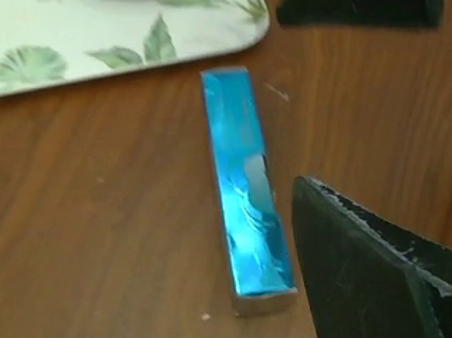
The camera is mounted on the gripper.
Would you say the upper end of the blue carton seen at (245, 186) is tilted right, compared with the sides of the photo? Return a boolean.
false
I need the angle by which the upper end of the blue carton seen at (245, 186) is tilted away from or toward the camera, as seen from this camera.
away from the camera by 27°
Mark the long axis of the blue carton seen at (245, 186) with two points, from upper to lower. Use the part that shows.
(224, 68) and (267, 312)
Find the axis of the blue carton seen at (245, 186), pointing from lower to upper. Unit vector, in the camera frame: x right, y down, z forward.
[-0.13, -0.88, 0.46]
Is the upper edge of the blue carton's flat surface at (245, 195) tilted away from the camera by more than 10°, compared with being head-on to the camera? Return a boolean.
true
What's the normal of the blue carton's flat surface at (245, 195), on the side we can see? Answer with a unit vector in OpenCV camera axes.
[0.07, -0.47, -0.88]
